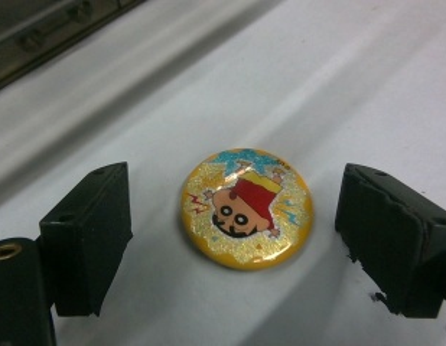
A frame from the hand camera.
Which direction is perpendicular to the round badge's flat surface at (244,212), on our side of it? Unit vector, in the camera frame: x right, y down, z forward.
[0.03, -0.45, -0.89]
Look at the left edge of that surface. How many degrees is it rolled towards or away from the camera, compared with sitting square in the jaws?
1 deg away
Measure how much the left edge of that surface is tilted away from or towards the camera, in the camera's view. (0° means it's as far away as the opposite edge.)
6 deg towards
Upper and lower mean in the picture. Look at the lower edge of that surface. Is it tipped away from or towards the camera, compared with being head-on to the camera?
towards
